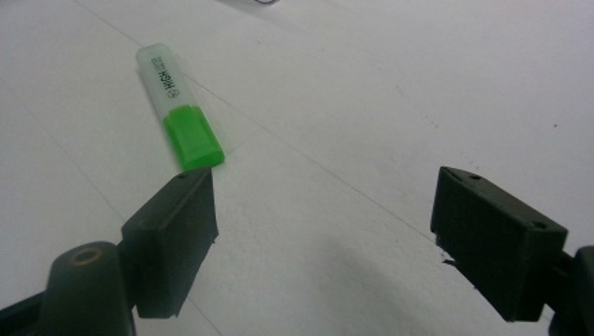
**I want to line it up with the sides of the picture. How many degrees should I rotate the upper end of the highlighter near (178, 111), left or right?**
Turn it 25° right

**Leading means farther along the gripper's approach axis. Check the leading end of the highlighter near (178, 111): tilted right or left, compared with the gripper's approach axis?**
Left

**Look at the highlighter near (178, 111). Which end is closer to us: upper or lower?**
Lower

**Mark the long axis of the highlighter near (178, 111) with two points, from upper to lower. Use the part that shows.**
(148, 46) and (205, 169)

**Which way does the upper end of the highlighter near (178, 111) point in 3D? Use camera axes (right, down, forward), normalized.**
(-0.49, -0.72, 0.49)

